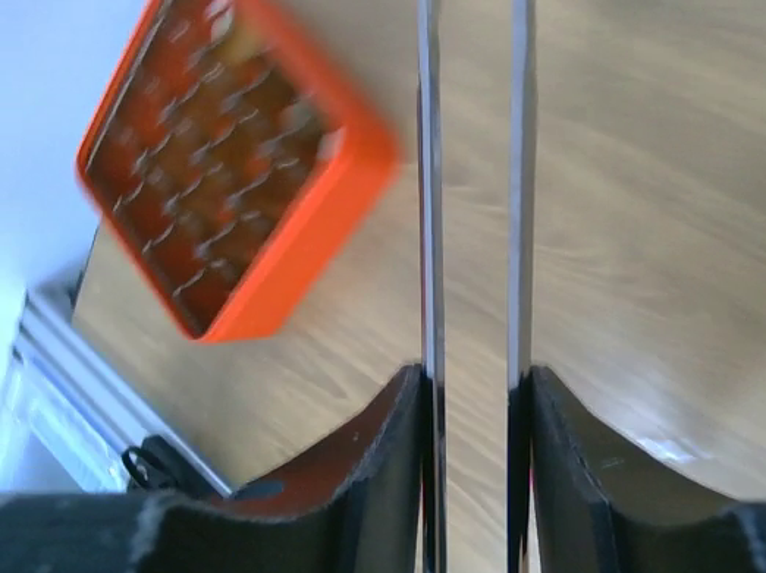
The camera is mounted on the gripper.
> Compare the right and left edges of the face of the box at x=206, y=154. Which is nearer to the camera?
Right
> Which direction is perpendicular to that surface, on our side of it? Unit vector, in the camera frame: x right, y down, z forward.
[-0.53, -0.05, -0.84]
